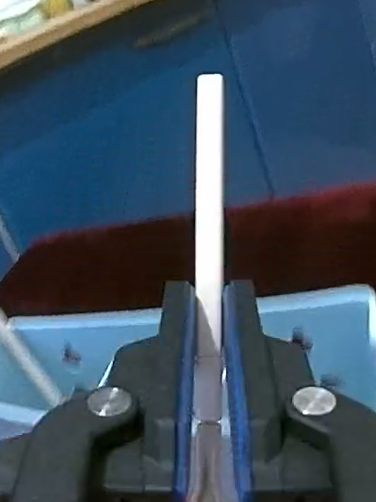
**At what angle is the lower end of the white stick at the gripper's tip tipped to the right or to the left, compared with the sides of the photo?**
0 degrees

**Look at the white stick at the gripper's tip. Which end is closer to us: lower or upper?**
Lower

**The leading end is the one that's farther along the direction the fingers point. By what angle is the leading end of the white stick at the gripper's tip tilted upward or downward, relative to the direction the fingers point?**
48 degrees up

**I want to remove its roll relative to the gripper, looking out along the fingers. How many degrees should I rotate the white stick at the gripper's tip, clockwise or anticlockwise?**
0 degrees

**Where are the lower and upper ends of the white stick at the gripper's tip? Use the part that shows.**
(210, 421) and (210, 74)

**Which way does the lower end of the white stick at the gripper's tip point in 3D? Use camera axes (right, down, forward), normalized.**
(-0.01, 0.95, -0.30)

